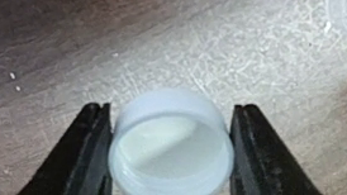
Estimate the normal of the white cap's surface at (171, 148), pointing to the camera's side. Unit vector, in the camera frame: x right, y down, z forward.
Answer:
(0.00, 0.35, -0.94)
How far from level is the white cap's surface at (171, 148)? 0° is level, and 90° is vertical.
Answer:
7 degrees.
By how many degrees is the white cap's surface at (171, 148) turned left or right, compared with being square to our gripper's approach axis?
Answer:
0 degrees.
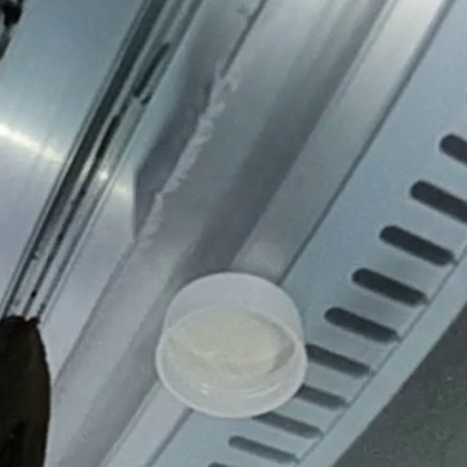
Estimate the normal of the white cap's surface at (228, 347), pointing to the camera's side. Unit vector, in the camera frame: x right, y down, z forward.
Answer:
(-0.06, 0.45, -0.89)
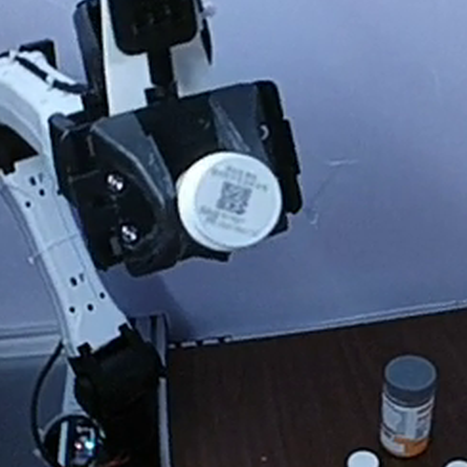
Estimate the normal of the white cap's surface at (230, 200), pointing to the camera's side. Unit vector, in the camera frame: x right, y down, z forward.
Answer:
(0.20, 0.13, -0.97)
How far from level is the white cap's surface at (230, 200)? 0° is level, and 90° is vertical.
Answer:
68 degrees.
